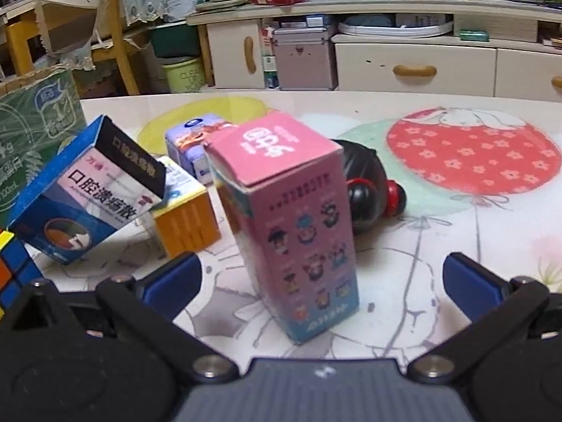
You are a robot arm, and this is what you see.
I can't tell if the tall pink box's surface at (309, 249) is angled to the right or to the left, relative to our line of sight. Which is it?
Right.
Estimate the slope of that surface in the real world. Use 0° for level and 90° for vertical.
90°.
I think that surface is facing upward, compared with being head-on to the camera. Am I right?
No.
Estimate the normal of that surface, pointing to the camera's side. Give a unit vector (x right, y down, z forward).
(0.42, 0.49, -0.77)
